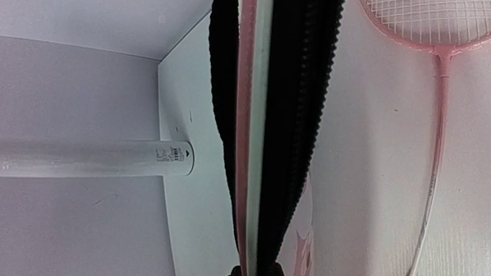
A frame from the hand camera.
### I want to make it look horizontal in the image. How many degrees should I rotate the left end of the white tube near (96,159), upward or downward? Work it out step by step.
Ends: left (0,158); right (193,159)
Result: 0 degrees.

